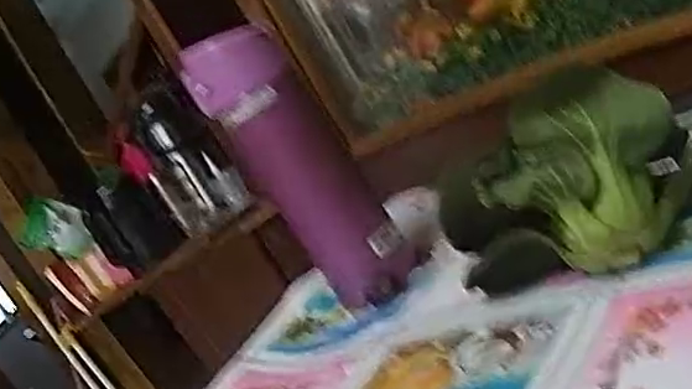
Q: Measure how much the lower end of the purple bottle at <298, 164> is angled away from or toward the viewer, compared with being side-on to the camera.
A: away from the viewer by 5°
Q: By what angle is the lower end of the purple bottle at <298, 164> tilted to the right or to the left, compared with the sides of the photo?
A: to the right by 34°
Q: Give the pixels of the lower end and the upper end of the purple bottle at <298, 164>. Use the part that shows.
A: <389, 298> and <211, 31>
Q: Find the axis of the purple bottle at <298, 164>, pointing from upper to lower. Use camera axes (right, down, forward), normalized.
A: [0.54, 0.83, 0.15]
